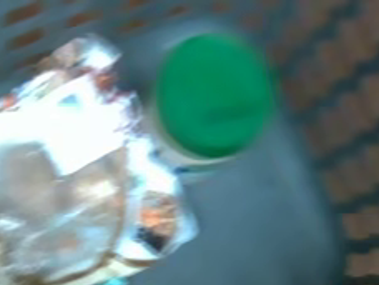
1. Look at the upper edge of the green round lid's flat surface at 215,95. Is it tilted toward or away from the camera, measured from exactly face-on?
Away
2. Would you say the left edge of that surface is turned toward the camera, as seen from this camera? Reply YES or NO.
YES
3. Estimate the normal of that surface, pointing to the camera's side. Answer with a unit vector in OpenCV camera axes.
x=0.21, y=-0.26, z=-0.94
